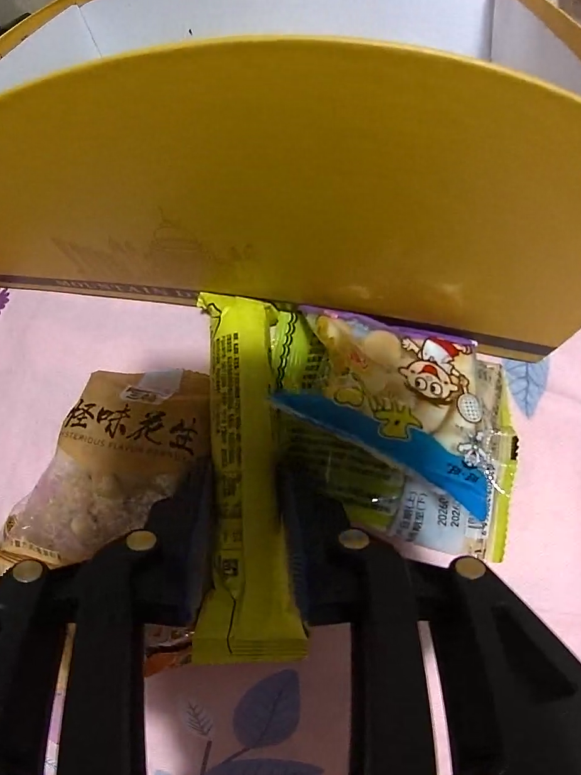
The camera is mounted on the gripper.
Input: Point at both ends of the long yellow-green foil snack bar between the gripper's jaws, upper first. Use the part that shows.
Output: 252,294 and 245,666
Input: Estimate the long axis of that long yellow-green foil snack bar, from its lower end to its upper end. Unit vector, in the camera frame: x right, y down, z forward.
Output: x=-0.03, y=-0.89, z=0.46
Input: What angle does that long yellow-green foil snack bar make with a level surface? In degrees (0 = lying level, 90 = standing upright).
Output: 9 degrees
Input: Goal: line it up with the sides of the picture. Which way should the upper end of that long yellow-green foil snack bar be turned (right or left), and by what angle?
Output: Turn it left by 1 degree
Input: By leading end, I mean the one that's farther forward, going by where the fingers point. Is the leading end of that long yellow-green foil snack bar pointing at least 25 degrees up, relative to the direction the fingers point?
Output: Yes
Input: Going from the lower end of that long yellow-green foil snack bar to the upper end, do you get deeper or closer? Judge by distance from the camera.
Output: Deeper
